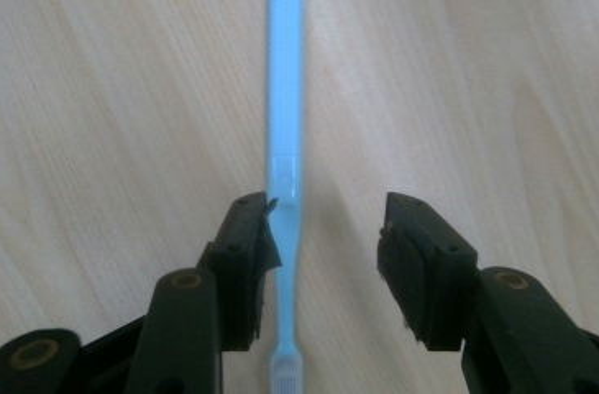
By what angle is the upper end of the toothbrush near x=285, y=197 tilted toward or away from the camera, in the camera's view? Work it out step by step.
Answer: Ends: upper x=285, y=0; lower x=287, y=393
Axis, lower to upper (right, down, forward): x=0.00, y=-0.99, z=-0.10
Result: 8 degrees toward the camera
